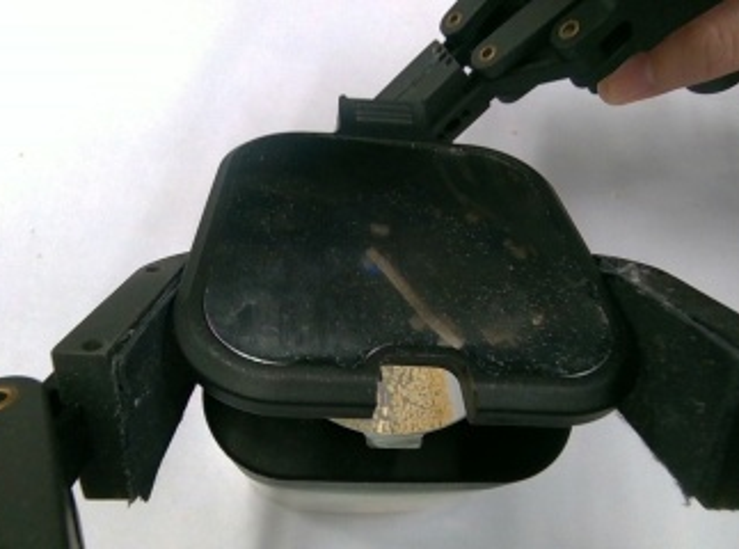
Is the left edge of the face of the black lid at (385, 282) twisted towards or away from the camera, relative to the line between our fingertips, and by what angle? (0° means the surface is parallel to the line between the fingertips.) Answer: towards the camera by 4 degrees
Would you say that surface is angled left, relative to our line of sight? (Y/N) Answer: N
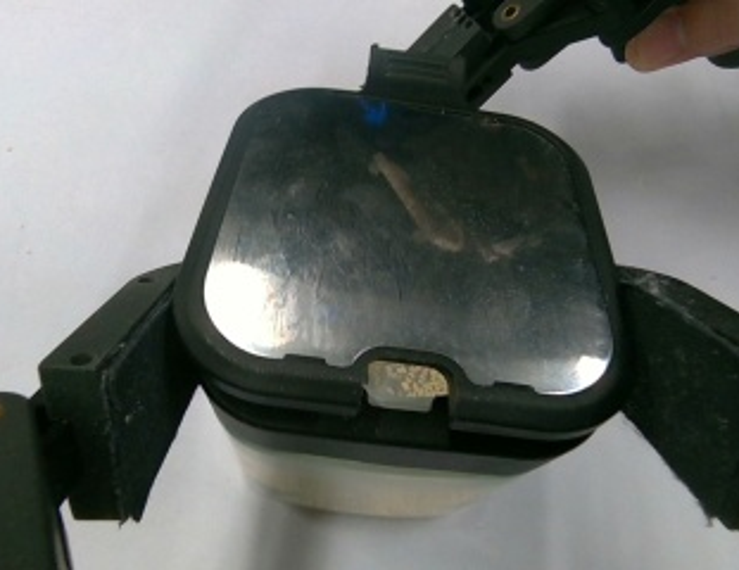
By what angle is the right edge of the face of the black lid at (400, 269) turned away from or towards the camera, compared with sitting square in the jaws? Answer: away from the camera by 4 degrees
